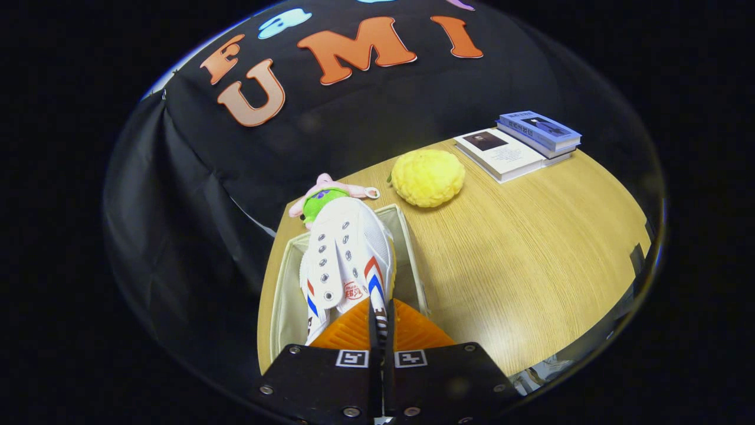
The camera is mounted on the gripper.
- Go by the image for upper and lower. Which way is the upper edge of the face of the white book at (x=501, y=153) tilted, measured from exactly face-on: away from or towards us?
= away from us
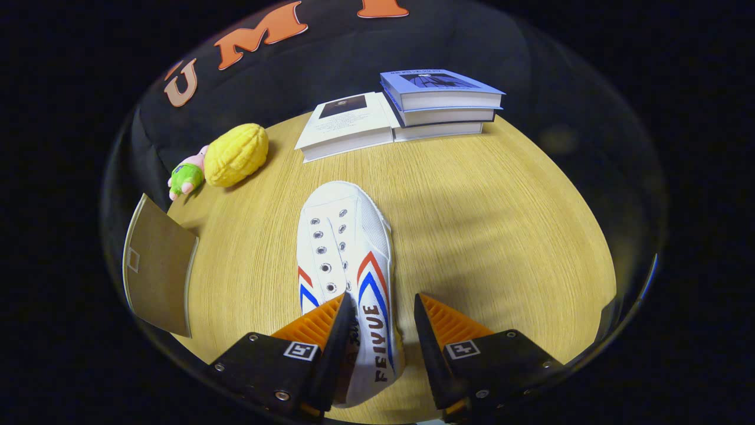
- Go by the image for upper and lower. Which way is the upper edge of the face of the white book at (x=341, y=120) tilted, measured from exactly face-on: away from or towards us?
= away from us
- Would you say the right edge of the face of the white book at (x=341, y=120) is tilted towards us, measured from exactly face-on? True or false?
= true
